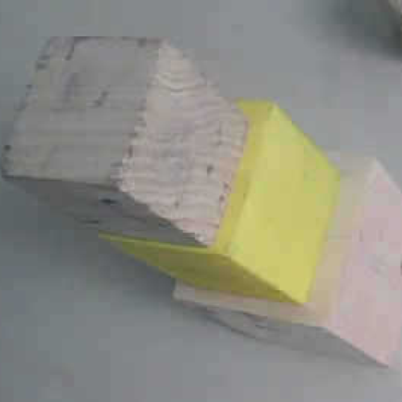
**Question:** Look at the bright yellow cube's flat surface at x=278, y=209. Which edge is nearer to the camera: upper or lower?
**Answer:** the upper edge

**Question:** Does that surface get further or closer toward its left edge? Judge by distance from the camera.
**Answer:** closer

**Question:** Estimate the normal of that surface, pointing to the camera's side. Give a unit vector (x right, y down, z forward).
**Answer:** [0.77, 0.08, -0.64]

